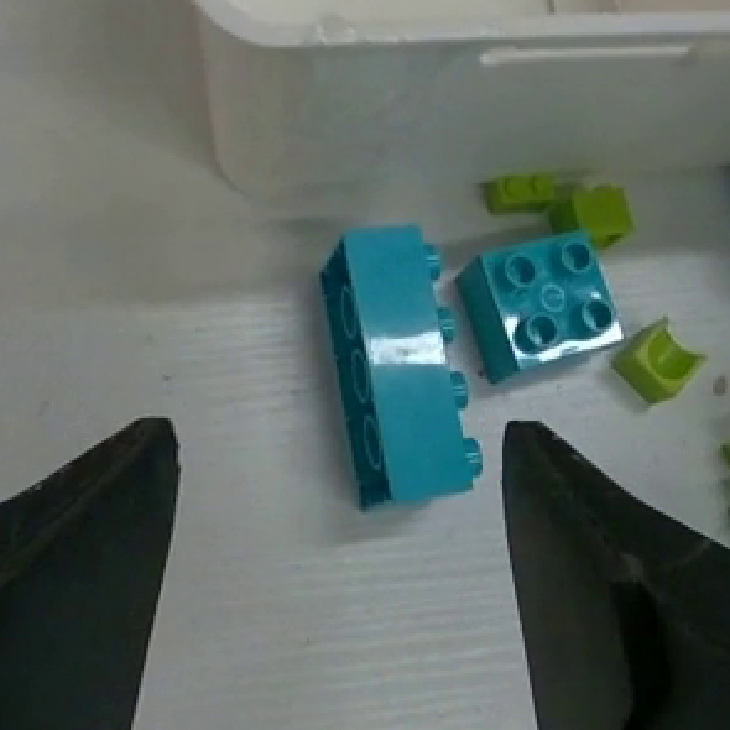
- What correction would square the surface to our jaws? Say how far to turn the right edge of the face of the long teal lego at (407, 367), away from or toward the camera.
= turn it 14 degrees toward the camera
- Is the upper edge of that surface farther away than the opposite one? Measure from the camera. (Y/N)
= Y
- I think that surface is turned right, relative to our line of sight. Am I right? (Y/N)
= Y
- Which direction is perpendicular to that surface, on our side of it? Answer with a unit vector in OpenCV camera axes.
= x=0.21, y=-0.22, z=-0.95
